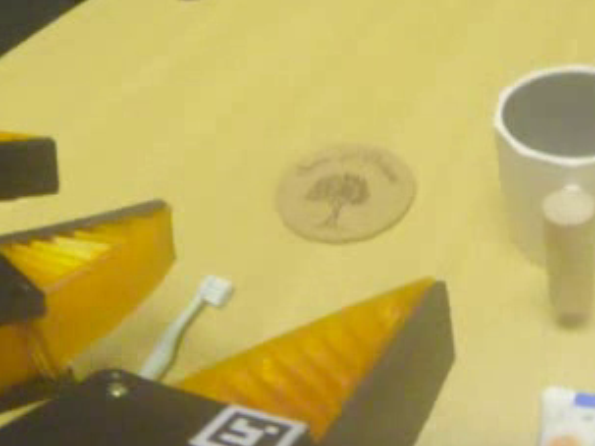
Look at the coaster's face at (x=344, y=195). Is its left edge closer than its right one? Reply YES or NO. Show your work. Normal (right, down, forward): [-0.29, -0.59, -0.75]
Result: NO
